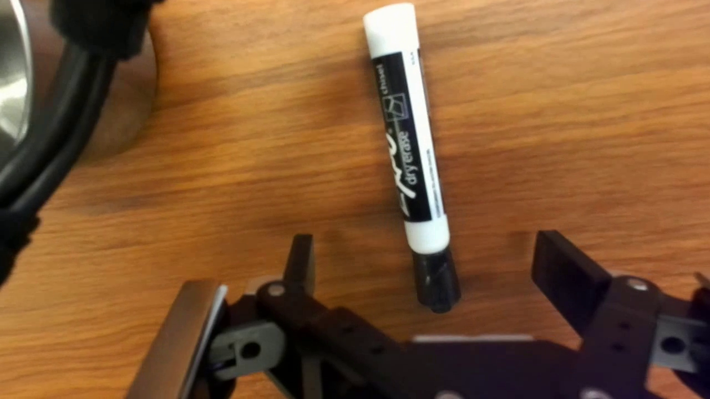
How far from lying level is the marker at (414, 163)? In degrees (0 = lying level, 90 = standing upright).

2°

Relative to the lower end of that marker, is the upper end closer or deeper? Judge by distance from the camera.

closer

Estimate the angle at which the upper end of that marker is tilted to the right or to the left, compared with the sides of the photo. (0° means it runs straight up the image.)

to the left by 10°

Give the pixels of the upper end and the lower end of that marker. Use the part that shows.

(385, 6) and (442, 312)

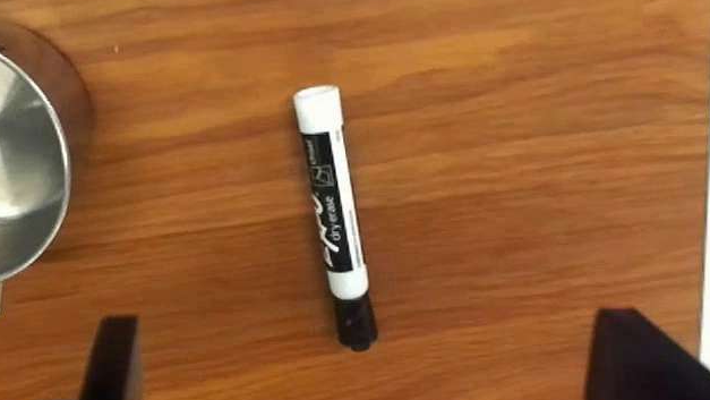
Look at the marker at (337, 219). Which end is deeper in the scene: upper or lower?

the lower end

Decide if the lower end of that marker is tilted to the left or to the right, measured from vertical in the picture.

to the right

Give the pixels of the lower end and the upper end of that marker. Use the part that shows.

(361, 351) and (312, 87)

